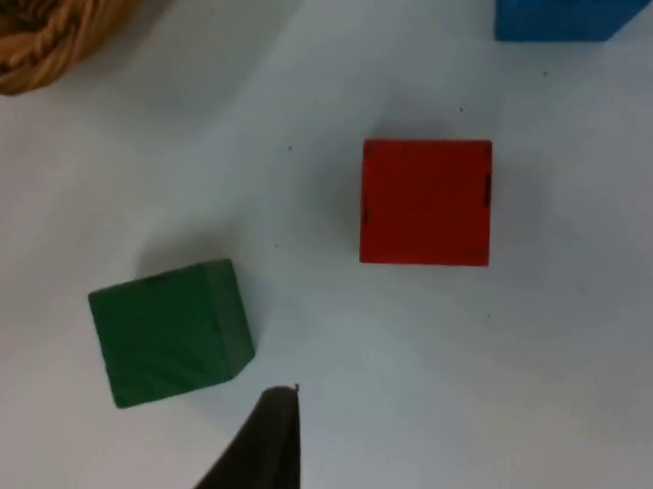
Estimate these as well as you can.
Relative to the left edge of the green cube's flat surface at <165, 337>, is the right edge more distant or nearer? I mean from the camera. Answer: nearer
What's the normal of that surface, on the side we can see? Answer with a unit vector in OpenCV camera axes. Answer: (-0.08, 0.00, -1.00)
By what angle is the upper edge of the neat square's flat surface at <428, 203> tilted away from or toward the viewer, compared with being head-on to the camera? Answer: away by 5 deg
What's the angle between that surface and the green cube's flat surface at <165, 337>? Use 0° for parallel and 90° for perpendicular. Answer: 1 deg
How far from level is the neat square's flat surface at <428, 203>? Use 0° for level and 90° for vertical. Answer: 1 deg
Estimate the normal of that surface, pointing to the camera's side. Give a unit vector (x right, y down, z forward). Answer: (-0.08, -0.01, -1.00)
